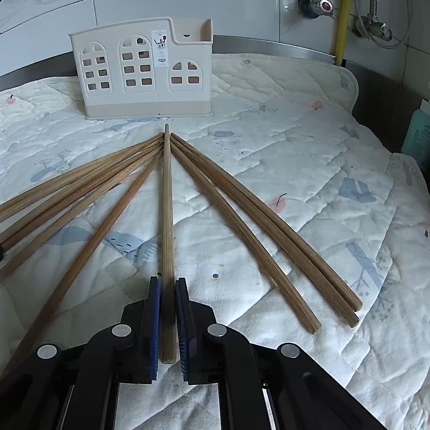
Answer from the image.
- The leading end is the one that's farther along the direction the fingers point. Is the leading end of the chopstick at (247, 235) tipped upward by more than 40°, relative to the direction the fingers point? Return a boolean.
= false
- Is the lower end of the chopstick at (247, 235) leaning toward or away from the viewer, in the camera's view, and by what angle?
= 37° toward
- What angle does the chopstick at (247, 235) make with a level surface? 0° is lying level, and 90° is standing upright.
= 0°
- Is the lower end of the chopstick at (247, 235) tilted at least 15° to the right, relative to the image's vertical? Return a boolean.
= true
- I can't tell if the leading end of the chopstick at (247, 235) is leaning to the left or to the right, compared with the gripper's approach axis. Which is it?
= left
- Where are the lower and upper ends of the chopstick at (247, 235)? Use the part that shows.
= (315, 332) and (168, 144)
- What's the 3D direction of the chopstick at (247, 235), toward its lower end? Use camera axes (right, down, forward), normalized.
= x=0.49, y=0.63, z=-0.60
